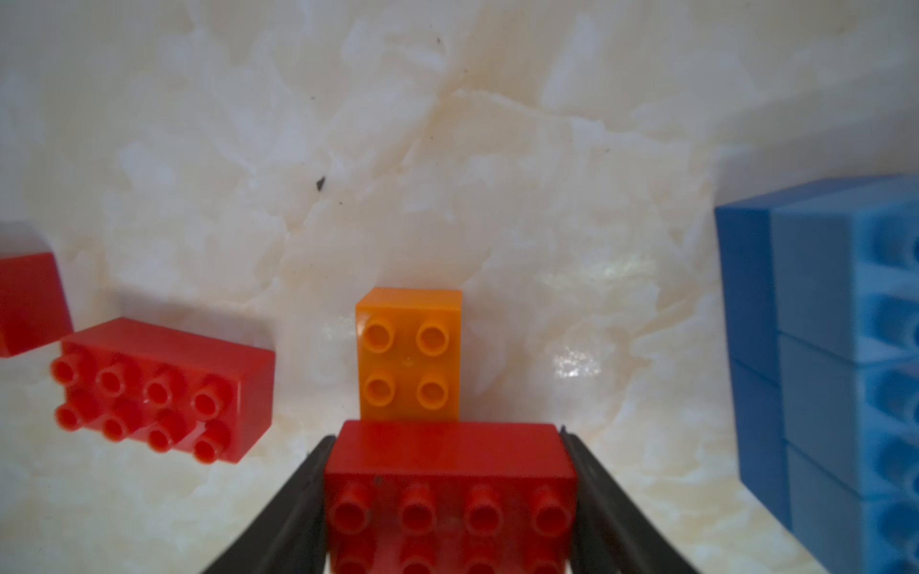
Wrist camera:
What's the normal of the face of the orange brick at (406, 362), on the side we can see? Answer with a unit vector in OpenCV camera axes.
x=0.05, y=0.17, z=-0.98
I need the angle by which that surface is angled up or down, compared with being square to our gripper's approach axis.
18° up
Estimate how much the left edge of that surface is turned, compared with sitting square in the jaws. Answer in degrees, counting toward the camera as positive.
1
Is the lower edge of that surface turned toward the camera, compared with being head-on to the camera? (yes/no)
no
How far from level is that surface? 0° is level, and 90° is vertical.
6°
